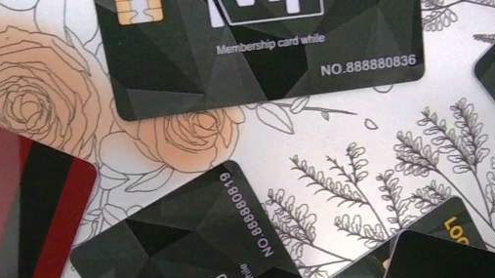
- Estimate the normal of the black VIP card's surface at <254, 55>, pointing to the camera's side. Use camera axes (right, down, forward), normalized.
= x=0.10, y=-0.02, z=-1.00
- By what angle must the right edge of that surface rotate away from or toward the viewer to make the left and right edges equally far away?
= Turn it toward the viewer by 7°
